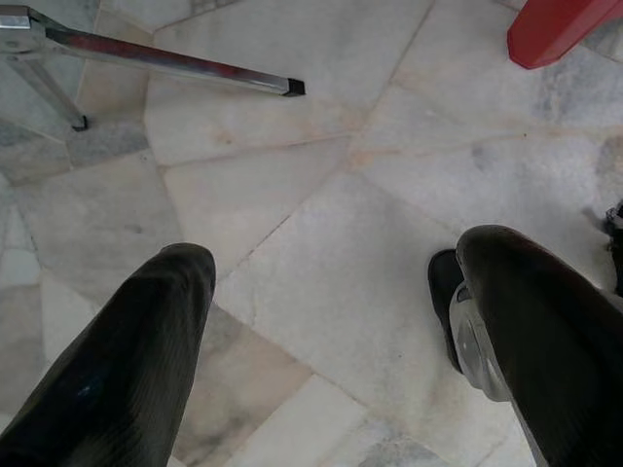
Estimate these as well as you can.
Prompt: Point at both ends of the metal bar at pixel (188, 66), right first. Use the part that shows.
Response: (304, 90) and (46, 36)

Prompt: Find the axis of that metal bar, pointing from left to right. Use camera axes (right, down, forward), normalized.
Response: (0.70, -0.11, 0.70)

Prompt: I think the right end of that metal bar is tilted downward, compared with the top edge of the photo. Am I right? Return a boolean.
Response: true

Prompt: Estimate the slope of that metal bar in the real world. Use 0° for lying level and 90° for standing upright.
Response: 56°

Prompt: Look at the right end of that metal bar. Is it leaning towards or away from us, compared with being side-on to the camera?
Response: away from us

